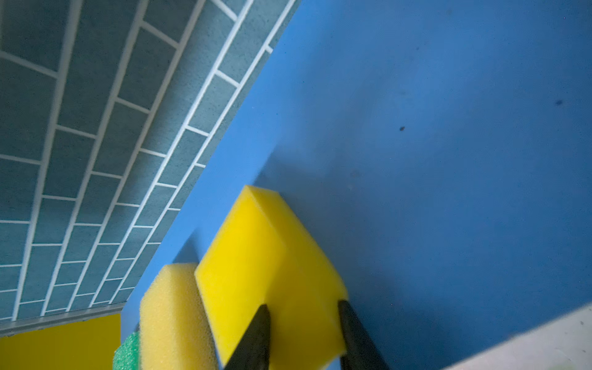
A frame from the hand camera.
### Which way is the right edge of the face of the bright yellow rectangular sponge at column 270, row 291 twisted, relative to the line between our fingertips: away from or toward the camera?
Toward the camera

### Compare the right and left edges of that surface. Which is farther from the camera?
The left edge

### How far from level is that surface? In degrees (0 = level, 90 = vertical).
4 degrees

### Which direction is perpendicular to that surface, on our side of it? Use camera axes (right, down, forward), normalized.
x=-0.60, y=-0.19, z=-0.78

